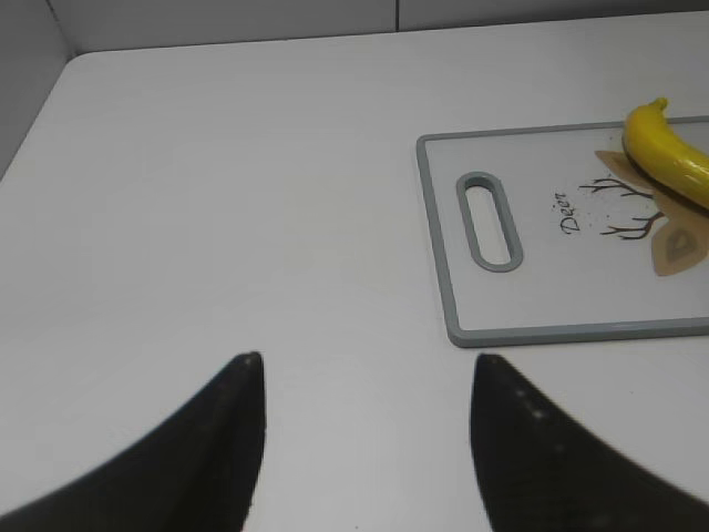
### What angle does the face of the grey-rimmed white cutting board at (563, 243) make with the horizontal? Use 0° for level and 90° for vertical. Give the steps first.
Normal (right, down, forward): (-0.06, -0.61, -0.79)
Up: (-0.06, -0.62, -0.79)
Result: 0 deg

